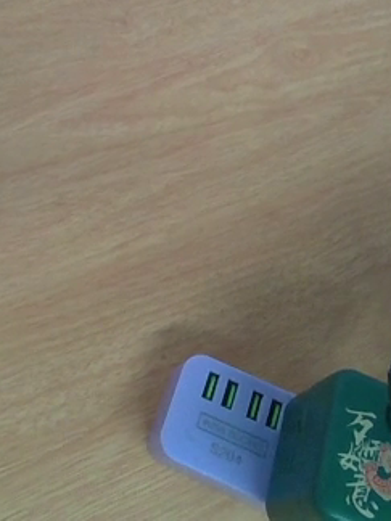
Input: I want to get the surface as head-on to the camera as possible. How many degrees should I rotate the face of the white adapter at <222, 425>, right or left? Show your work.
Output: Normal (right, down, forward): x=0.21, y=-0.37, z=-0.90
Result: Turn it left by 15°
